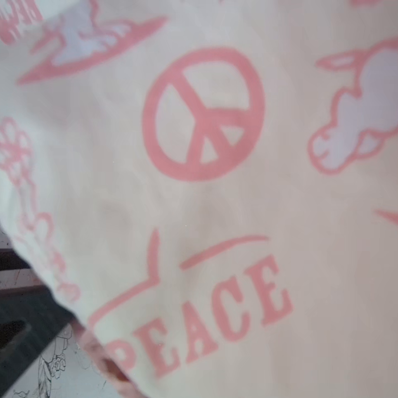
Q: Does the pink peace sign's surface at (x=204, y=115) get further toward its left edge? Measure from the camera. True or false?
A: True.
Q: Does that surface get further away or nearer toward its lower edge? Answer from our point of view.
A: Nearer.
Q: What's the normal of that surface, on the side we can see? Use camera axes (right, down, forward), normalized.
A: [-0.38, -0.23, -0.90]
